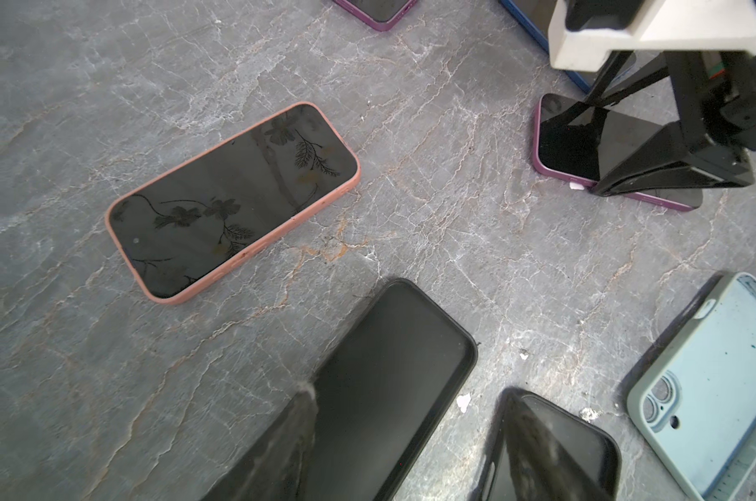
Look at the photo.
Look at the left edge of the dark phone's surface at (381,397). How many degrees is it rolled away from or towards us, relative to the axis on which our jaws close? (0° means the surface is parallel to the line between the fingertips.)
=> Towards us by 7°
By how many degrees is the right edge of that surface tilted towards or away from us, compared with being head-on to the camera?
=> Away from us by 2°
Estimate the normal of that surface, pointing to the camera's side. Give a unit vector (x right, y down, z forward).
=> [0.02, -0.26, -0.97]
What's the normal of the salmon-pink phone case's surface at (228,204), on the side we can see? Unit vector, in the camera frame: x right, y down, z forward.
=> [0.02, -0.27, -0.96]
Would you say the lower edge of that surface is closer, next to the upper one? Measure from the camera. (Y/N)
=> Y
